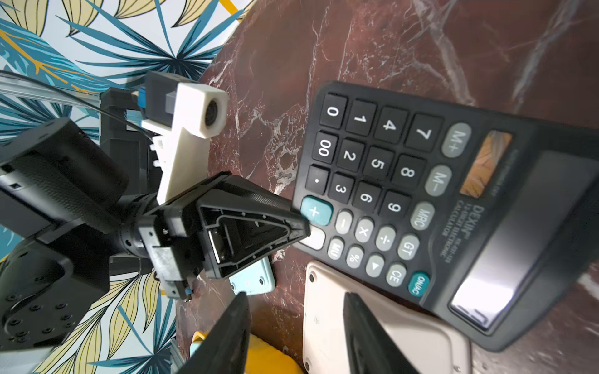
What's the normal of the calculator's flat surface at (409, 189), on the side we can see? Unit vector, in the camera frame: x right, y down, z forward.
x=-0.38, y=0.29, z=-0.88
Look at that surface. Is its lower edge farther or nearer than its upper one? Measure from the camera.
farther
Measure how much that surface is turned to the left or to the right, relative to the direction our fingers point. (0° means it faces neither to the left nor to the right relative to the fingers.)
23° to the left
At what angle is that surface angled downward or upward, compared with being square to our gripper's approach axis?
9° upward
